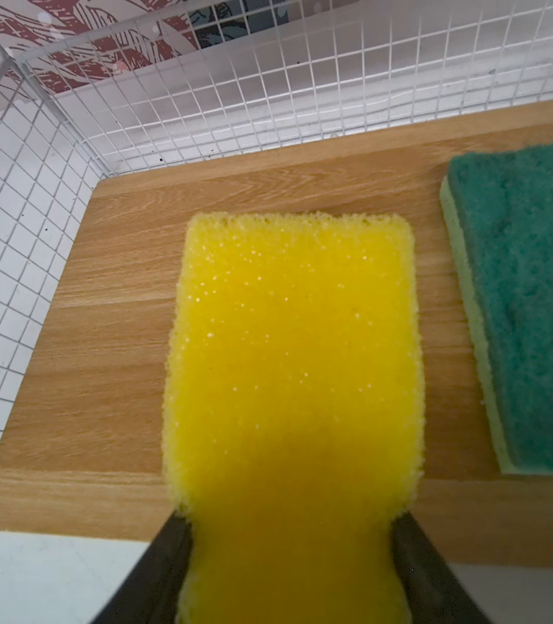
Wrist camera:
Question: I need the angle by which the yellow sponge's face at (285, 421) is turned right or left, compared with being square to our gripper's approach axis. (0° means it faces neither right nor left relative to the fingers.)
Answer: left by 6 deg

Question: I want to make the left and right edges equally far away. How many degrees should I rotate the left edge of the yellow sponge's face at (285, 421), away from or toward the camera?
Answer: turn it toward the camera by 5 deg

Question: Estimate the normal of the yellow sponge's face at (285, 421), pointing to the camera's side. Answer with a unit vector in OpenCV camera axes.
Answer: (-0.10, -0.30, -0.95)

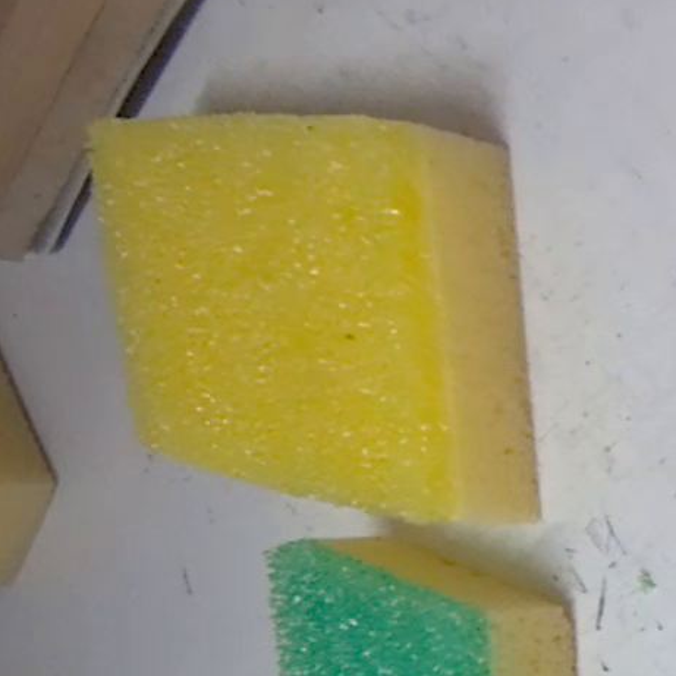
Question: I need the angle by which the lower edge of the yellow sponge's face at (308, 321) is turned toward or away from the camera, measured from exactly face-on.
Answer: away by 3 deg

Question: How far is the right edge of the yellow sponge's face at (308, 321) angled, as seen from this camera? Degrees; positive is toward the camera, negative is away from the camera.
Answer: 68

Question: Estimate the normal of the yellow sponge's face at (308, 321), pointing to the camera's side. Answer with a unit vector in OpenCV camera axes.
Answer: (-0.92, 0.02, -0.39)

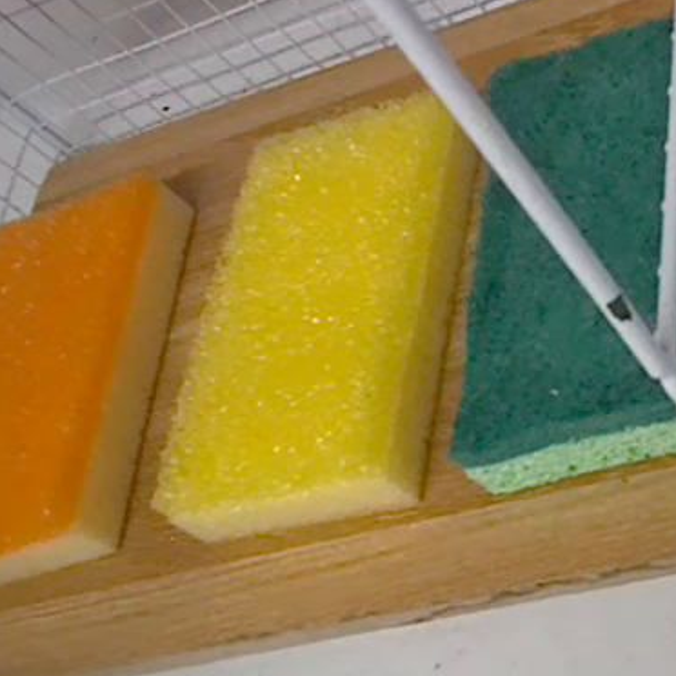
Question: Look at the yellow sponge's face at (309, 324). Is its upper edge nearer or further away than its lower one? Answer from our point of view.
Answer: further away

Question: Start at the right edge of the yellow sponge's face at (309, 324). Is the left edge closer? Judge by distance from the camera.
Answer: no

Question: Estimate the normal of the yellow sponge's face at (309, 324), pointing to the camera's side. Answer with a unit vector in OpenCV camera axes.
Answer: (-0.62, -0.50, -0.60)

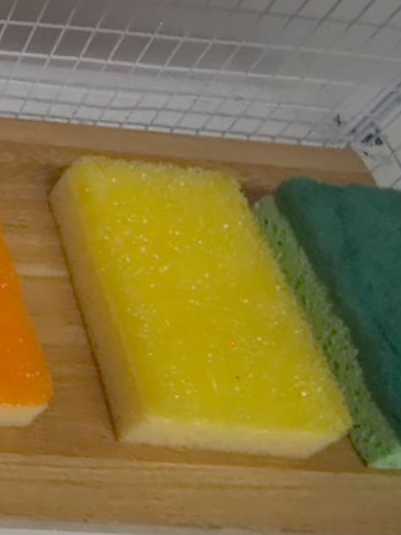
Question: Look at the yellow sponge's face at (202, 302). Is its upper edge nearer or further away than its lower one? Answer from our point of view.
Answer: further away

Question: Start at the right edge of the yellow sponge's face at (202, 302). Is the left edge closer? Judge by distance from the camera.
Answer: yes

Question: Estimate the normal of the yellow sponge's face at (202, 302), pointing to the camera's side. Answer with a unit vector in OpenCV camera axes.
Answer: (0.53, -0.63, -0.56)

